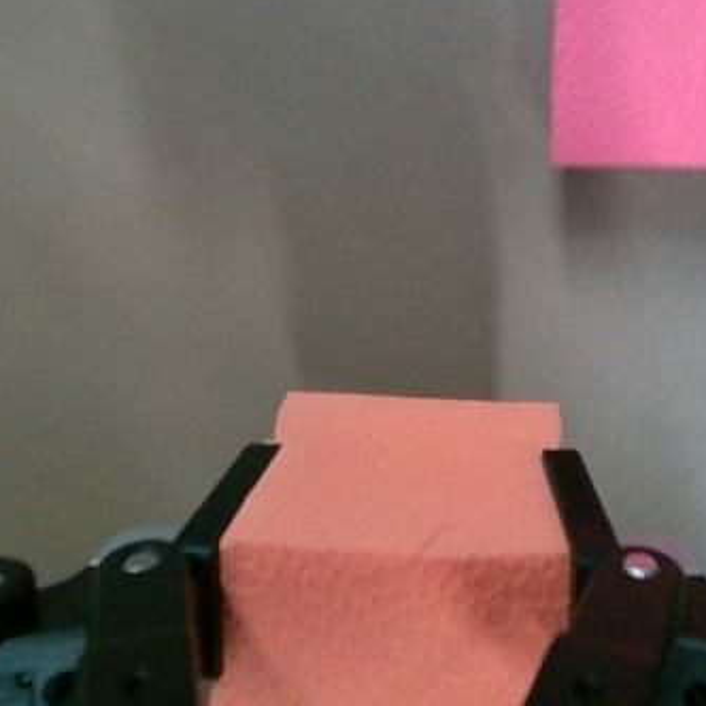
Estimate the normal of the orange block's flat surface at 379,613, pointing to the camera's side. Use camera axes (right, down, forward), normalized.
(-0.16, 0.19, -0.97)

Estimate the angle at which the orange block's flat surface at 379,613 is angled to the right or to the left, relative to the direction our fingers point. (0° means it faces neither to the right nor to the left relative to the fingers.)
left by 1°

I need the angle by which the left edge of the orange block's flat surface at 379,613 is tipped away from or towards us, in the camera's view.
away by 8°

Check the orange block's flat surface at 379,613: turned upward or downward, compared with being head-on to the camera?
down

